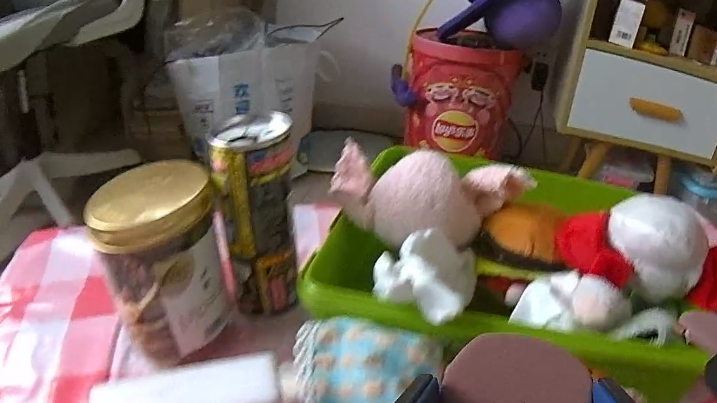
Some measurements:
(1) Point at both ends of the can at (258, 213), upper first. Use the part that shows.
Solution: (254, 113) and (270, 313)
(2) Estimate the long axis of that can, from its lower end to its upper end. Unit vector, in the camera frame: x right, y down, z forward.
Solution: [0.03, -0.89, -0.46]
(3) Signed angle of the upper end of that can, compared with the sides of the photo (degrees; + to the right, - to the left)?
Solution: -5
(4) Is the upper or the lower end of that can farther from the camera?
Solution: Lower
